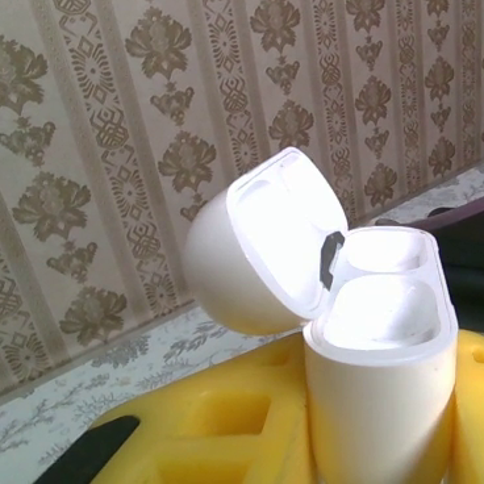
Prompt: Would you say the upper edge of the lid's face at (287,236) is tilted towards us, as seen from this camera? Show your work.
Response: Normal (right, down, forward): (0.77, -0.50, -0.39)
Result: No

